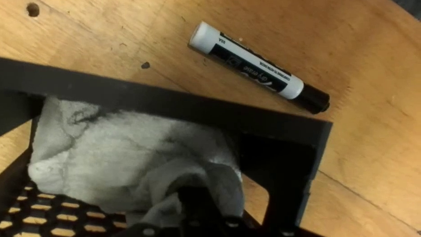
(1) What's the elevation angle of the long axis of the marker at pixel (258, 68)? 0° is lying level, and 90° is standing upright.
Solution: 1 degree
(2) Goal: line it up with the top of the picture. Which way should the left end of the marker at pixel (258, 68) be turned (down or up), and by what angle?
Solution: turn it down by 29 degrees
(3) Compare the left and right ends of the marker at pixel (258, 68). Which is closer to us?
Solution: left
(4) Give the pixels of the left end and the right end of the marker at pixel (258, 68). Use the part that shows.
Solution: (193, 32) and (328, 108)
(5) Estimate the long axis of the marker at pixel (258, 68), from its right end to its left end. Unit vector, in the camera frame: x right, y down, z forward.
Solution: [-0.83, -0.45, -0.32]
